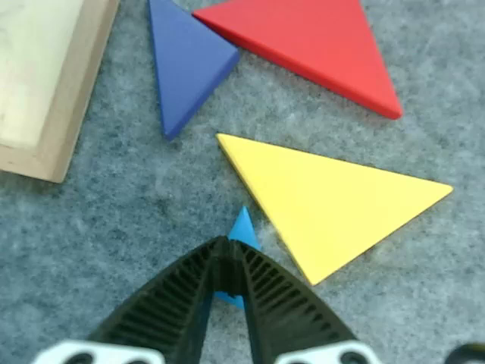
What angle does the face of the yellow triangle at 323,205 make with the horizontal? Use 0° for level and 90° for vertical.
1°.
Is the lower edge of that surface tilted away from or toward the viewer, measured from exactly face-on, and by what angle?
6° toward the viewer.
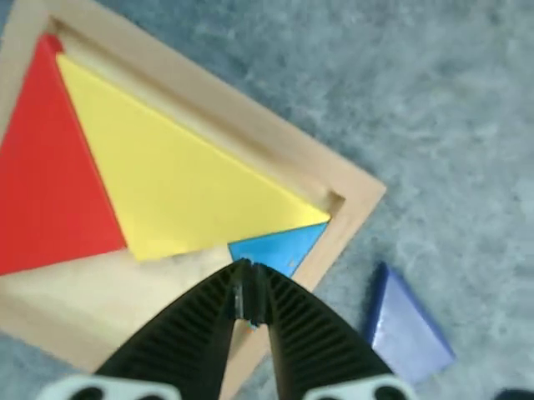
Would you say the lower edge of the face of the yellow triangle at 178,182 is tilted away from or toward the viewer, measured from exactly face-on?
Away from the viewer.
